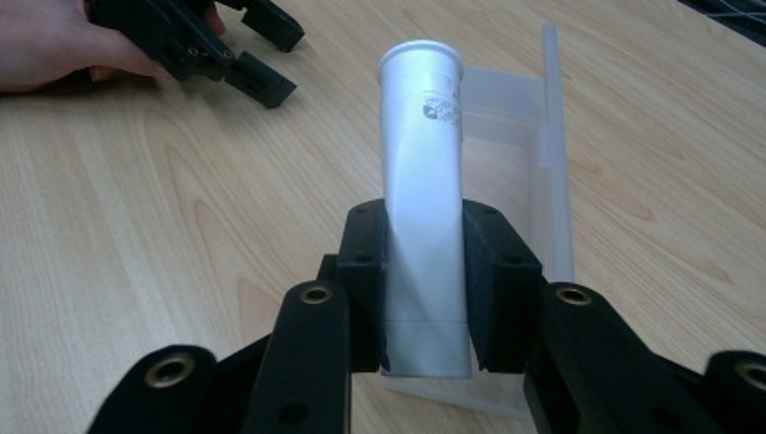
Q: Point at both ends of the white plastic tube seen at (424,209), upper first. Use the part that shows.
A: (415,41) and (433,376)
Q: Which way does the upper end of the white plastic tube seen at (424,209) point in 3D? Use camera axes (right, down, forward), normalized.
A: (-0.01, -0.95, 0.32)
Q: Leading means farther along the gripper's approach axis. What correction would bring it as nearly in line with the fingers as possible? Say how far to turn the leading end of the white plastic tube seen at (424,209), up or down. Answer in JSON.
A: {"turn": "down", "degrees": 53}
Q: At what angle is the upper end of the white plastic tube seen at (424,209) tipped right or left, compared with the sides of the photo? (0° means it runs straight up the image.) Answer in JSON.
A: {"direction": "left", "degrees": 3}
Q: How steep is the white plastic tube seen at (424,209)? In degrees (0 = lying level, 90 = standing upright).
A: 14 deg.
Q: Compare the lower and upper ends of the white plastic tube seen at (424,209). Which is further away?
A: Upper.
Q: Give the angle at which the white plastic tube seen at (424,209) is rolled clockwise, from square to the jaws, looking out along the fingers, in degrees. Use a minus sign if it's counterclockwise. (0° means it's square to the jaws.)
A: -1
